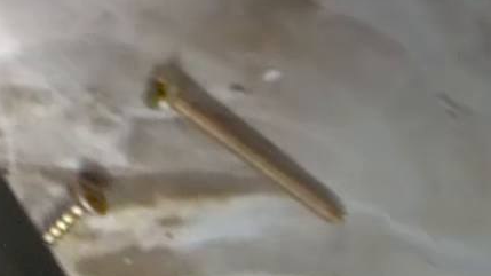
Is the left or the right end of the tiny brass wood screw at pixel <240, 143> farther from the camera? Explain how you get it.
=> Ends: right <344, 217>; left <150, 78>
Axis, left to right (right, down, forward): (0.68, 0.44, 0.58)
Result: right
